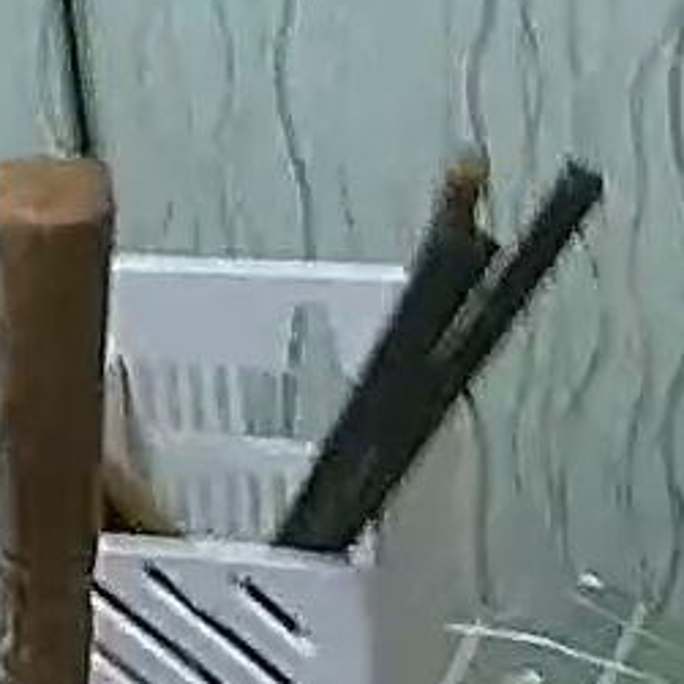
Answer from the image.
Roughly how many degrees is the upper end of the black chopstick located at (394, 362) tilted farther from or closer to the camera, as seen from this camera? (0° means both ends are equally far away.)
Closer to the camera by 47 deg.
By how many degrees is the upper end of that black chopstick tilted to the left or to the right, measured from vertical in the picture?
To the right by 28 deg.
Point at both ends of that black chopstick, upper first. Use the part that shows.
(495, 169) and (289, 553)
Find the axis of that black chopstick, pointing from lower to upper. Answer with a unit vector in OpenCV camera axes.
[0.31, -0.62, -0.72]
